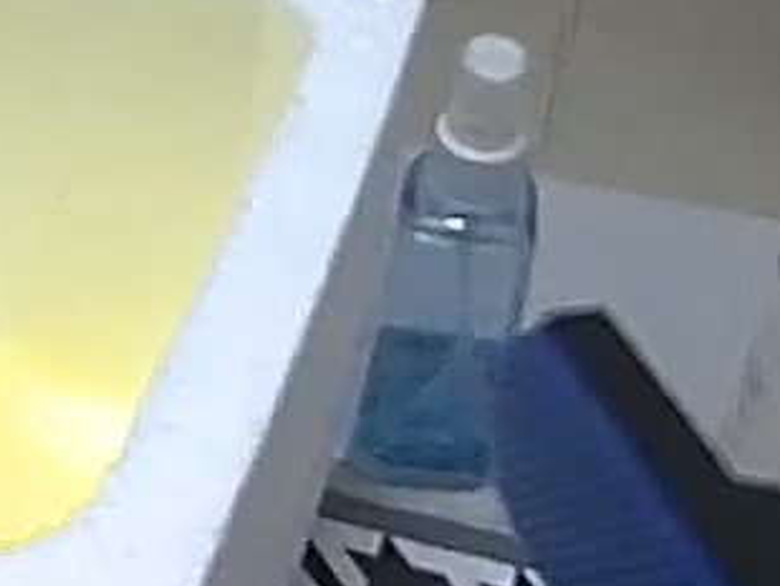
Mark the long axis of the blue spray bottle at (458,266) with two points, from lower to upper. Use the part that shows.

(402,493) and (504,36)

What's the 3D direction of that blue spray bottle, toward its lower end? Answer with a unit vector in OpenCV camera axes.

[-0.15, 0.80, 0.57]

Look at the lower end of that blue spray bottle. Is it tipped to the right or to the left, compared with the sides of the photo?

Left.

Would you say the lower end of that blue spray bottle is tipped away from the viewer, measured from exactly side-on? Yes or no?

Yes.

